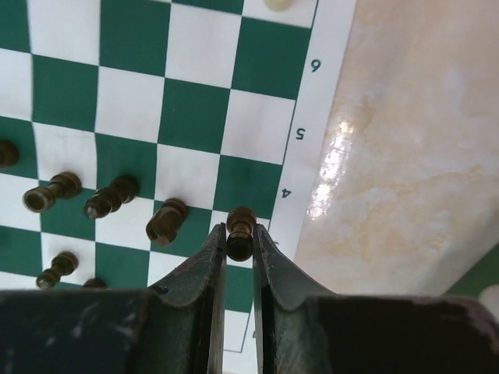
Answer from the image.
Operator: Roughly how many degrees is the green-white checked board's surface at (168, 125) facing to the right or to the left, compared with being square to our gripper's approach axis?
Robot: 3° to the left
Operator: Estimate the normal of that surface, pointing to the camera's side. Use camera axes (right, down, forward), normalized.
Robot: (-0.03, 0.31, -0.95)
